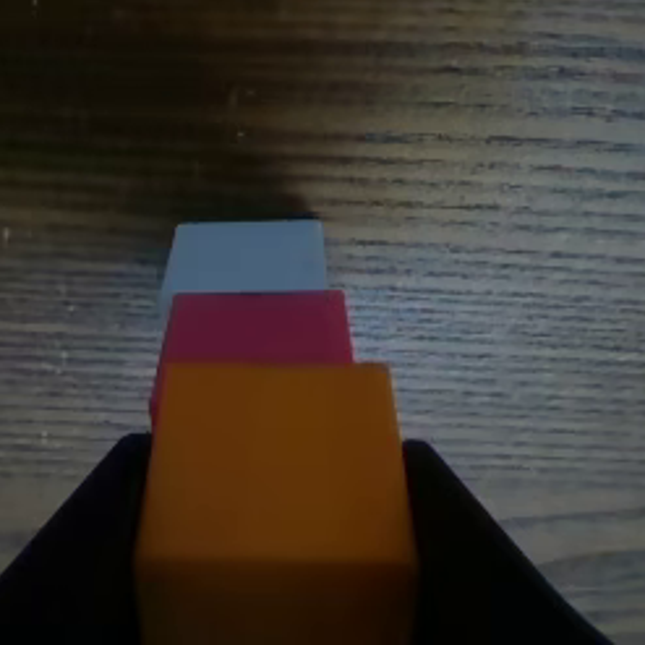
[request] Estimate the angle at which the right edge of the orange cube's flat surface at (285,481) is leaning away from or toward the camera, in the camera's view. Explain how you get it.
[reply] Normal (right, down, forward): [0.04, -0.65, -0.76]
Result: 1° away.
